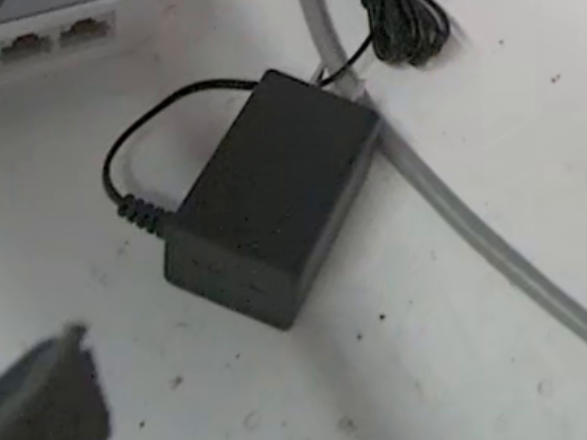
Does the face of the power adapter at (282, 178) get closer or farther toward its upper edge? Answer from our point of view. farther
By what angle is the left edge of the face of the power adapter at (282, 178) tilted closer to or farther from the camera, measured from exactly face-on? closer by 2°
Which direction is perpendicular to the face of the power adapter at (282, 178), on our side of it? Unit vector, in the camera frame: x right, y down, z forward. (0.04, -0.52, -0.86)
